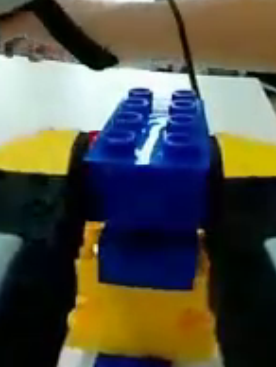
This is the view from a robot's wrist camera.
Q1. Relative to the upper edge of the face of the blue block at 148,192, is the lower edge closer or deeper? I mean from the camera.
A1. Deeper.

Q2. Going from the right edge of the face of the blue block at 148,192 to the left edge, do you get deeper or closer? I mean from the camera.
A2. Deeper.

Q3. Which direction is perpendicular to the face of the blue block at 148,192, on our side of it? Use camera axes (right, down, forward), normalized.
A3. [-0.15, 0.58, -0.80]

